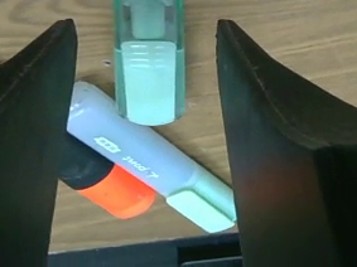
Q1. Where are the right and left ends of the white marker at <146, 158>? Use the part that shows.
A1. <235, 221> and <63, 99>

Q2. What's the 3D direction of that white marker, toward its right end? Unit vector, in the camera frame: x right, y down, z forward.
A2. [0.62, 0.46, 0.63]

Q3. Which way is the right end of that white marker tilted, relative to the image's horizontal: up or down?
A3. down

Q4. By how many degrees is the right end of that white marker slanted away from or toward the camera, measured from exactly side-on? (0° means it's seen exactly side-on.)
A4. 40 degrees away from the camera

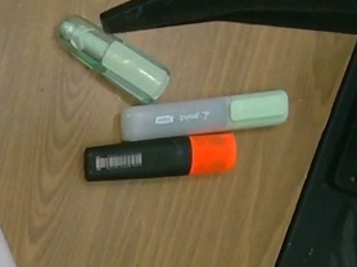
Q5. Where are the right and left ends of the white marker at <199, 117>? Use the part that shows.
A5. <287, 107> and <121, 126>

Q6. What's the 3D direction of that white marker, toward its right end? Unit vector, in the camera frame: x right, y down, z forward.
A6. [0.92, -0.05, 0.39]

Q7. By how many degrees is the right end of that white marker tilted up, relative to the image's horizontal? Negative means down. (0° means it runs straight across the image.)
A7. 6

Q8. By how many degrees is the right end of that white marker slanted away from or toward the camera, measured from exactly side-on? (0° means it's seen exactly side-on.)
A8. 25 degrees away from the camera

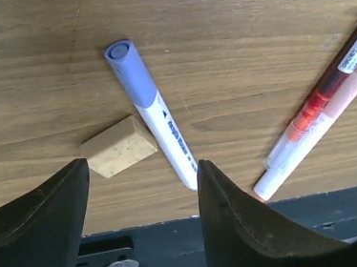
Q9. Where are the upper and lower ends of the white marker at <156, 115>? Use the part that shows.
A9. <114, 43> and <198, 188>

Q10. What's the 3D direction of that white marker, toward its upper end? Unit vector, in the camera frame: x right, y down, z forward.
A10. [-0.28, -0.53, -0.80]

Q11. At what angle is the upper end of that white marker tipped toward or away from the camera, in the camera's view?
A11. 53 degrees toward the camera

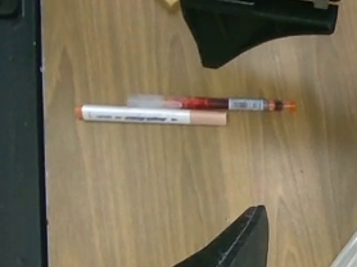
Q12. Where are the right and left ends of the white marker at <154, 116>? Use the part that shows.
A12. <226, 119> and <76, 113>

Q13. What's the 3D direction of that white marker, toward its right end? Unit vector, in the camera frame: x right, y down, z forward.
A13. [0.99, 0.03, -0.11]

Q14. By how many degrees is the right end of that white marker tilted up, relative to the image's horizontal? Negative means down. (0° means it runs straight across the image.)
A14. -2

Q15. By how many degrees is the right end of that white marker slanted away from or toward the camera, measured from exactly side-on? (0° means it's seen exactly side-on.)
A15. 9 degrees toward the camera

